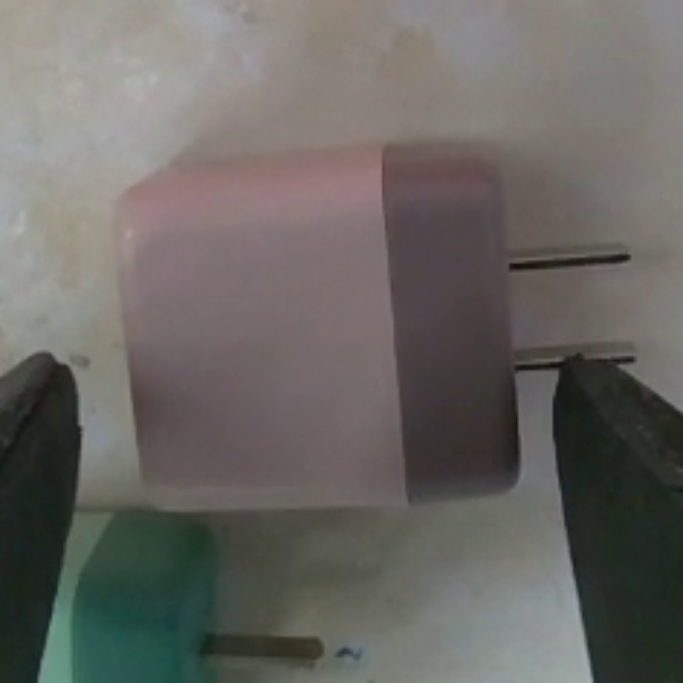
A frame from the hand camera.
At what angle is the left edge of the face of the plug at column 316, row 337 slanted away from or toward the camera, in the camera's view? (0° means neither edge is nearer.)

7 degrees away from the camera

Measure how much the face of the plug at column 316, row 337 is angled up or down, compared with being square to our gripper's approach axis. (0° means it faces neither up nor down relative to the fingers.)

41 degrees up

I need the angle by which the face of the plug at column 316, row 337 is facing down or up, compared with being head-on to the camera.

15 degrees down

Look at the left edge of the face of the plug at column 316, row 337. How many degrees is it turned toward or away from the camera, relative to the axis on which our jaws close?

5 degrees away from the camera

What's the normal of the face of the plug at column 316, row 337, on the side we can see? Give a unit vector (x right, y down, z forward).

(-0.09, 0.25, -0.96)

